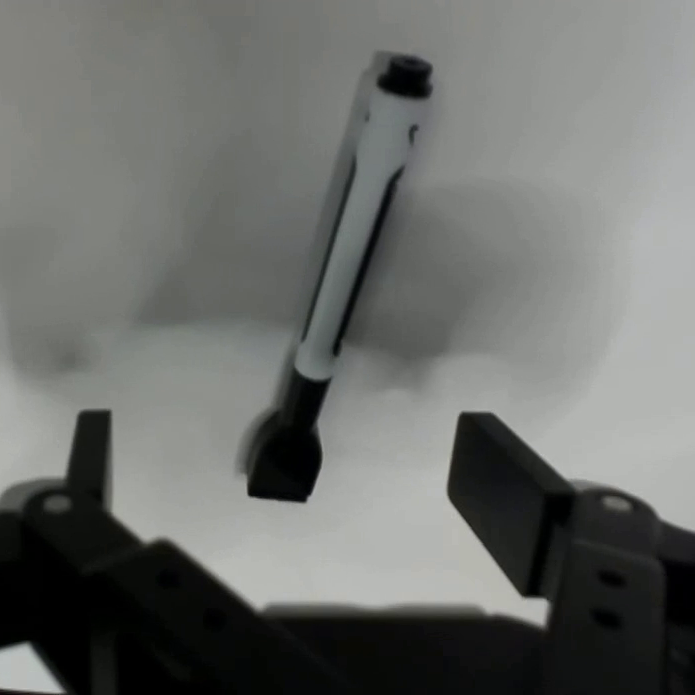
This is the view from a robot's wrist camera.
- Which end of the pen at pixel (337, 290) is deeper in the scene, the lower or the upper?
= lower
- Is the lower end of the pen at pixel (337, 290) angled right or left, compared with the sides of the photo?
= left
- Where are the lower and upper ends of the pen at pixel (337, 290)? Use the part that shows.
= (267, 501) and (415, 56)
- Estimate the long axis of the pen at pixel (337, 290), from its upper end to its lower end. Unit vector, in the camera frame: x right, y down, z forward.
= x=-0.27, y=0.78, z=0.56
